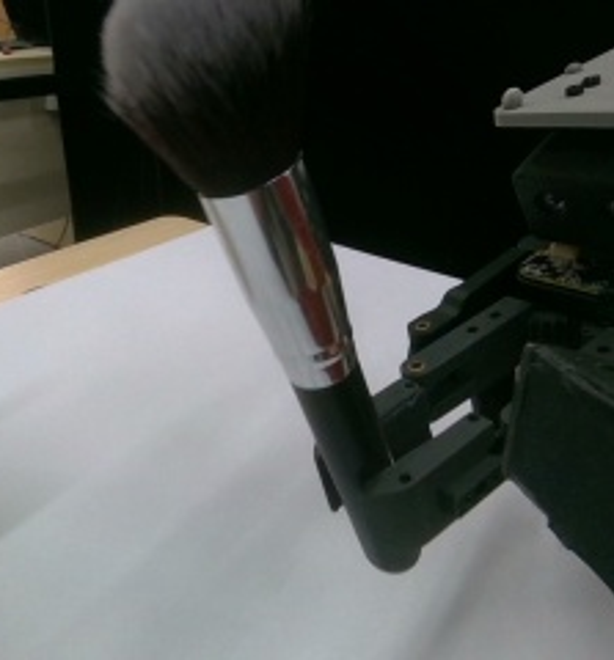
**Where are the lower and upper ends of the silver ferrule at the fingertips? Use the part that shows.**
(330,384) and (252,175)

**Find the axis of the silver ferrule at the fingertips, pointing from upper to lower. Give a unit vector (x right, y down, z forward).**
[0.28, 0.76, 0.59]

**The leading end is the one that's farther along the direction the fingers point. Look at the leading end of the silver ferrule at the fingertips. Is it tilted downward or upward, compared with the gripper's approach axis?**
Down.

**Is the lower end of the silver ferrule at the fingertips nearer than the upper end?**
No.

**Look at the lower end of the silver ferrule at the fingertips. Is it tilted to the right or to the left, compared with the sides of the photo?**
Right.

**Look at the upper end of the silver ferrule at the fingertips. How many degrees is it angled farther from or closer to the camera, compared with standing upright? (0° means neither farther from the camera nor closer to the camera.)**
Closer by 11 degrees.

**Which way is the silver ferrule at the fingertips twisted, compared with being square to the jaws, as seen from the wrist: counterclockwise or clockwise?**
CCW.

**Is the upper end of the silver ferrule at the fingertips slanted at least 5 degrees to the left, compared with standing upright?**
Yes.

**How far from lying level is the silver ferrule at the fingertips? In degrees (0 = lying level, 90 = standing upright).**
65 degrees.

